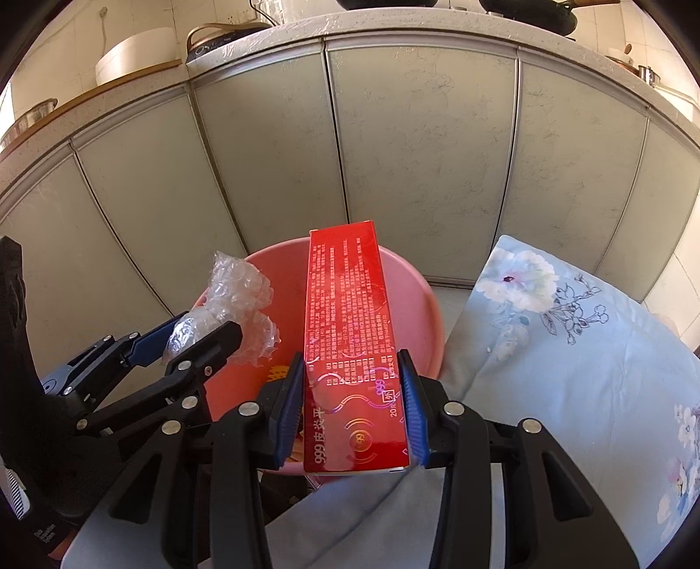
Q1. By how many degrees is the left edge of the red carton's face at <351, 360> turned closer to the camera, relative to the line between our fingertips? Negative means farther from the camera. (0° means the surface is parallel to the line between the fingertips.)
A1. -10

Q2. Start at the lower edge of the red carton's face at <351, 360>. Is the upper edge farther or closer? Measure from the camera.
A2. farther

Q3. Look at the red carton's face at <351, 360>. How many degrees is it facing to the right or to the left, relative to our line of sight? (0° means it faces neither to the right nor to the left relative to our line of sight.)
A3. left by 11 degrees

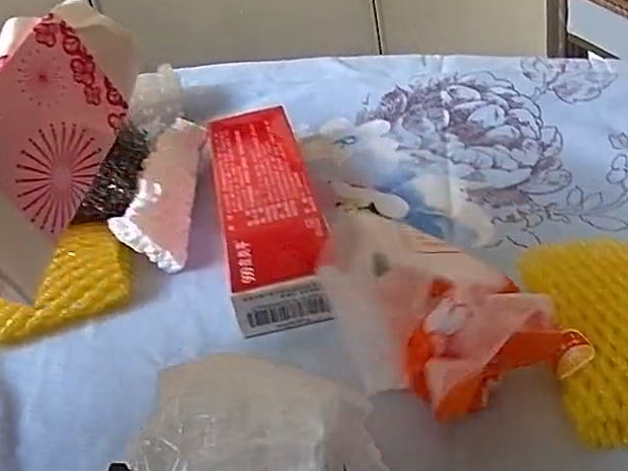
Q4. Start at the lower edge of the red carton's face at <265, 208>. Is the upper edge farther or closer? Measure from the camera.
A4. farther

